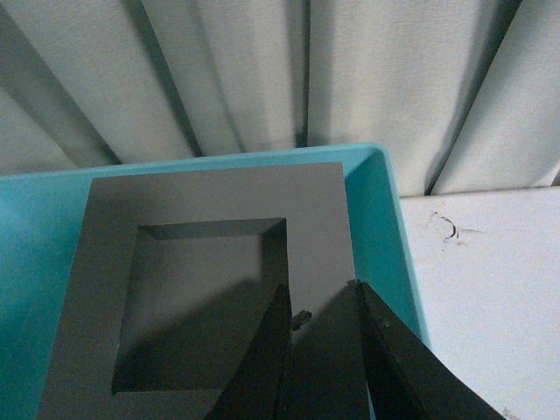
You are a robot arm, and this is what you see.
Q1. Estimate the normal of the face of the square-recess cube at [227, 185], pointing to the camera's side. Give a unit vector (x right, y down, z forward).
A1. (-0.10, -0.42, -0.90)

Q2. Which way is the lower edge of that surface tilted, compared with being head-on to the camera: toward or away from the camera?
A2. Toward.

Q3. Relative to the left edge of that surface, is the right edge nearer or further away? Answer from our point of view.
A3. Nearer.

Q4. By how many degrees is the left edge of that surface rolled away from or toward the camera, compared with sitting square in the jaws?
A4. 7° away.

